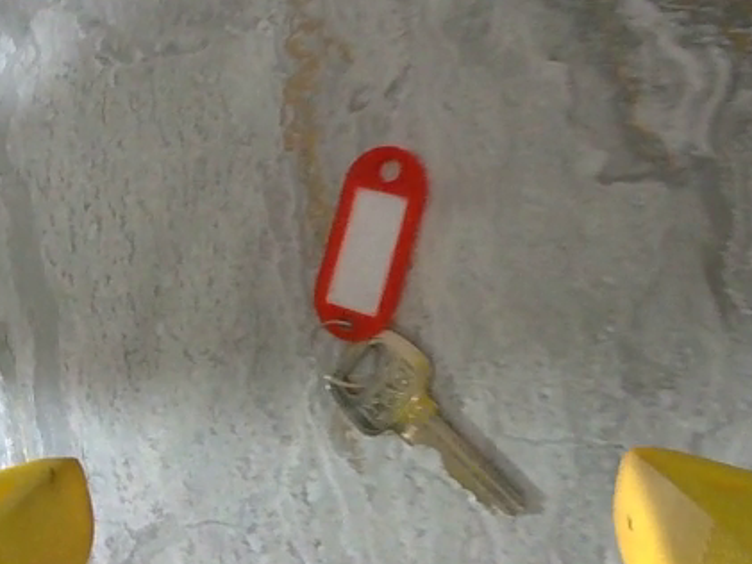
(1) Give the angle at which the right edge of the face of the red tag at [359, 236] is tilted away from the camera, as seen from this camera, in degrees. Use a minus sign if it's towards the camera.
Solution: -21
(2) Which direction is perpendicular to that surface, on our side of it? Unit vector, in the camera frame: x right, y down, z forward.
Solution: [-0.33, -0.05, -0.94]
